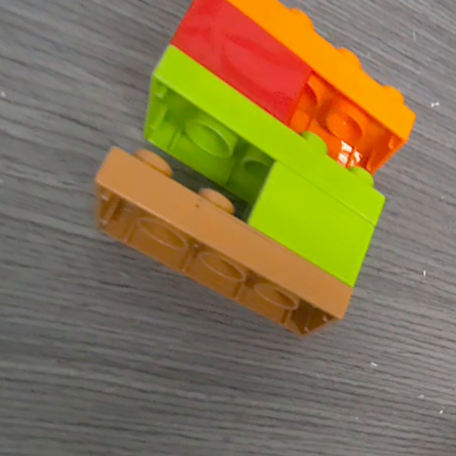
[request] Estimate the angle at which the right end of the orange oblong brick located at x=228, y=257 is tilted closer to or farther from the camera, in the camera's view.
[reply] farther by 4°
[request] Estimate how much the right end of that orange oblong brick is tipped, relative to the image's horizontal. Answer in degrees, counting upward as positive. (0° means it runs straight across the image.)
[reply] -31
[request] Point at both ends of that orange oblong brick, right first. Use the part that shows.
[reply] x=339, y=323 and x=94, y=178
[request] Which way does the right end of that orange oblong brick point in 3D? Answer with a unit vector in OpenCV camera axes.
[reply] [0.87, 0.48, 0.04]
